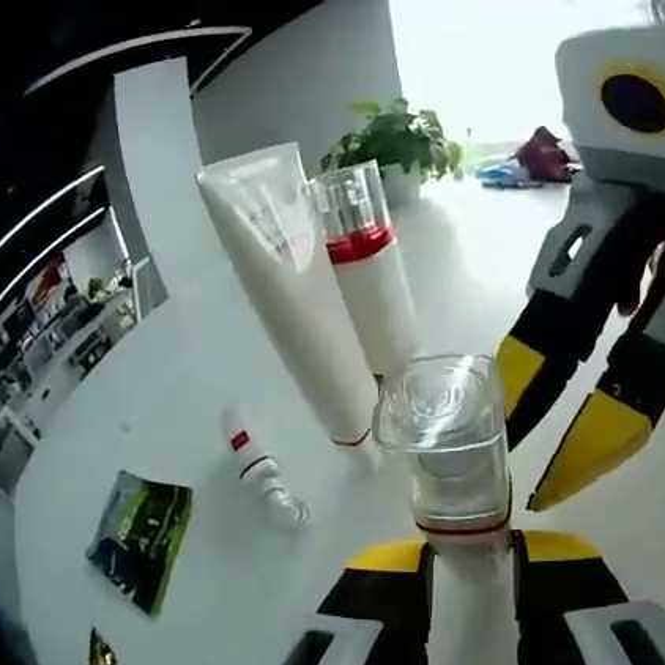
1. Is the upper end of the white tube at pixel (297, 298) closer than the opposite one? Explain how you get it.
Ends: upper (246, 147); lower (369, 446)
Axis, lower to upper (right, down, forward): (-0.37, -0.84, -0.40)
Result: Yes
